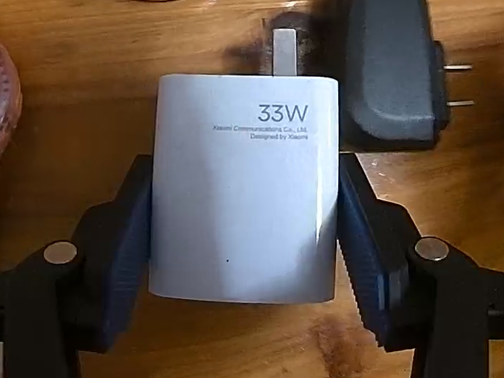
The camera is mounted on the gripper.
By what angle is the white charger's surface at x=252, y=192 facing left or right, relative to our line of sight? 2° right
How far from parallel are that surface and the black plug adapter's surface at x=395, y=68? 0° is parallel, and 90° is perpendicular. 6°
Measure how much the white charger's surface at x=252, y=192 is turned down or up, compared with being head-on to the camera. 1° down
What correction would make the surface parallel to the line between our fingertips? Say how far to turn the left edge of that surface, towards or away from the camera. 0°
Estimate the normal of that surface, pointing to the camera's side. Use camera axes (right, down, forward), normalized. [0.03, 0.02, -1.00]
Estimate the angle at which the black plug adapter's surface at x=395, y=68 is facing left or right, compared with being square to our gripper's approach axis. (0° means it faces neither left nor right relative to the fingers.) 6° right
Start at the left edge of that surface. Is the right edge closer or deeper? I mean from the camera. deeper
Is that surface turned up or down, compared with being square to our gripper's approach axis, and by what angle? 31° up
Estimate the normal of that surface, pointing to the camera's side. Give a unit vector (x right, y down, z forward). [0.13, 0.04, -0.99]
